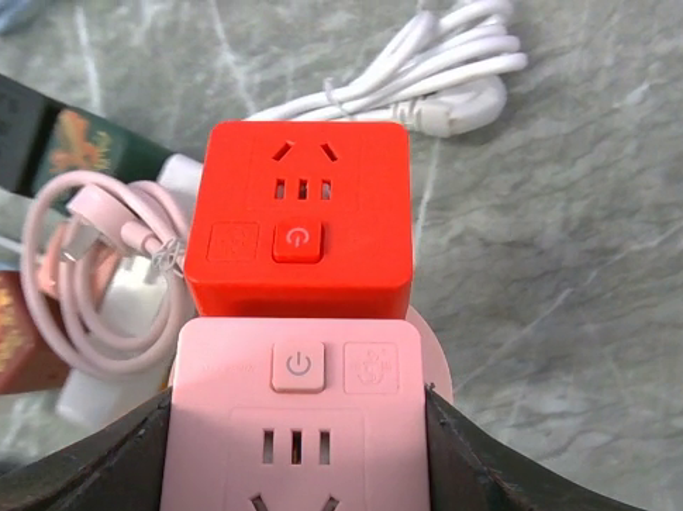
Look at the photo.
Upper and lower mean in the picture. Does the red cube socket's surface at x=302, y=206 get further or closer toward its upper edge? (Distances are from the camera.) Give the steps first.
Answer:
Normal (right, down, forward): [-0.09, -0.51, -0.86]
Result: Further
